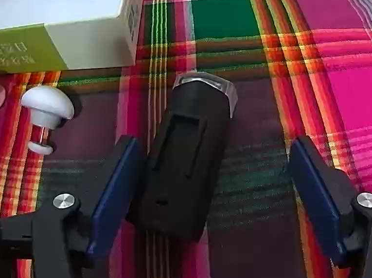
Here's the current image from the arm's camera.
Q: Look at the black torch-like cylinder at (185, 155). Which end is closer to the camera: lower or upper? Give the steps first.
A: Ends: upper (208, 73); lower (163, 236)
Axis, lower to upper (right, down, forward): (0.26, -0.92, 0.30)
Result: Lower.
